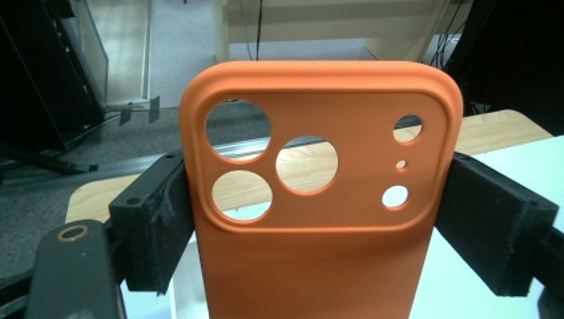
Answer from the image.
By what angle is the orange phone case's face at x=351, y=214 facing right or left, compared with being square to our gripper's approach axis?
right by 1°
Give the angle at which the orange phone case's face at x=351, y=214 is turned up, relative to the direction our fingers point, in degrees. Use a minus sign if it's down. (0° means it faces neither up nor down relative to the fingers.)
-4
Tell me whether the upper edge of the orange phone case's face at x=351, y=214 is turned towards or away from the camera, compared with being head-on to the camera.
towards
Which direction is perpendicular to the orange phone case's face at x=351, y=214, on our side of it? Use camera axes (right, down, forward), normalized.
x=0.02, y=0.37, z=-0.93
